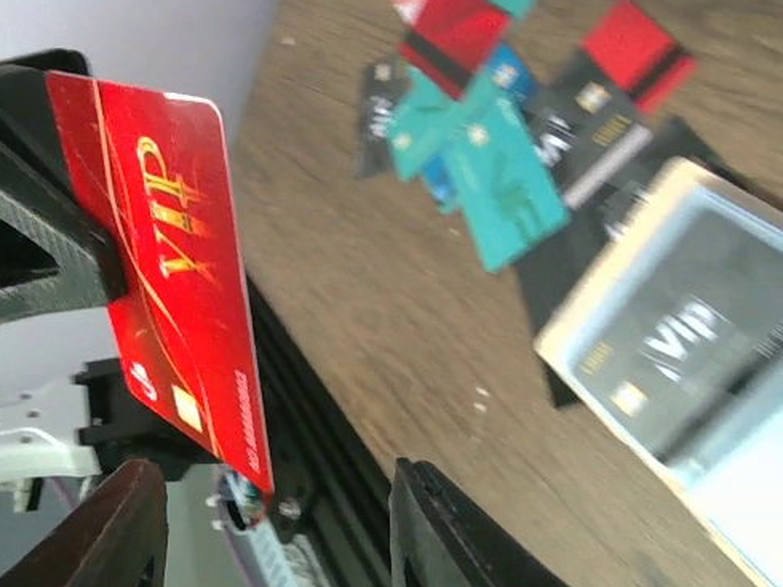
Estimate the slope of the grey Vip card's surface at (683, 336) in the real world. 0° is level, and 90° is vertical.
3 degrees
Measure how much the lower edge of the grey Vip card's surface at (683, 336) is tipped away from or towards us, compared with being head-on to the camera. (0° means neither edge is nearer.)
0 degrees
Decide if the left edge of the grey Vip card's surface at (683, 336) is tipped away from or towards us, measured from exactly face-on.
away from us
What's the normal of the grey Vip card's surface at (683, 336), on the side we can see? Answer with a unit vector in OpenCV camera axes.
x=-0.74, y=-0.05, z=-0.67
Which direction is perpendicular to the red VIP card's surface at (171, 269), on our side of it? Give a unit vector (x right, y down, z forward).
x=-0.56, y=0.44, z=-0.70
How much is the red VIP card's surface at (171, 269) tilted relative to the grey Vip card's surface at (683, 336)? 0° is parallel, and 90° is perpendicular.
30 degrees
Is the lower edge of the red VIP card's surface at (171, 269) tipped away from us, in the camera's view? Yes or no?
yes
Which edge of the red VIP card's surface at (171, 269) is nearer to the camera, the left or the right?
the right edge
